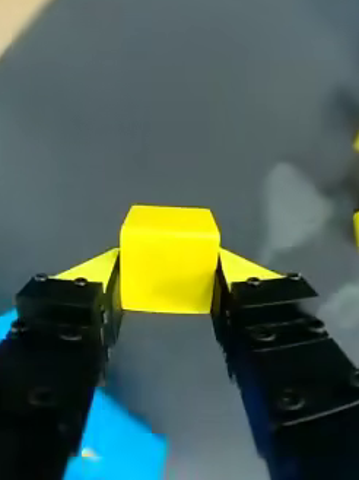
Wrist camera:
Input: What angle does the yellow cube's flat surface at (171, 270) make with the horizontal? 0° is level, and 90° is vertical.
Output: 9°
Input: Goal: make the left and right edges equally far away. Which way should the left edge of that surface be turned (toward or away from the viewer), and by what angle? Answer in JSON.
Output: {"turn": "toward", "degrees": 1}
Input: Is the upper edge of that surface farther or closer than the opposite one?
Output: Closer
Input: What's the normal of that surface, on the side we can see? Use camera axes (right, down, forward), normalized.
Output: (0.00, 0.39, -0.92)
